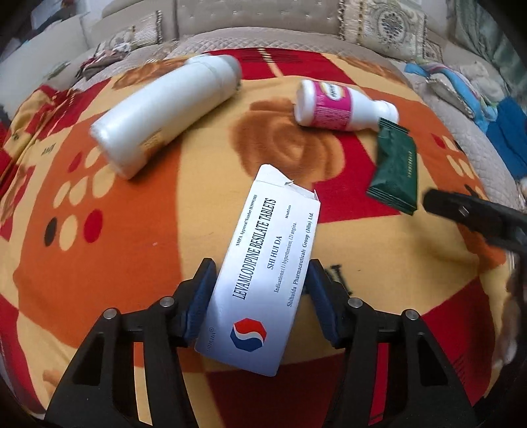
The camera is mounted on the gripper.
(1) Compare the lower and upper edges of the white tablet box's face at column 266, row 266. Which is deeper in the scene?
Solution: Upper
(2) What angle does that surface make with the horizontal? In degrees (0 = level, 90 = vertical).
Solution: 4°
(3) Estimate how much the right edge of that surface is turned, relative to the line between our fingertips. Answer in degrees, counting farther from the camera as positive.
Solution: 3
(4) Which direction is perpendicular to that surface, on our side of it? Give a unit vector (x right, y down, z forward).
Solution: (0.08, -0.44, -0.89)
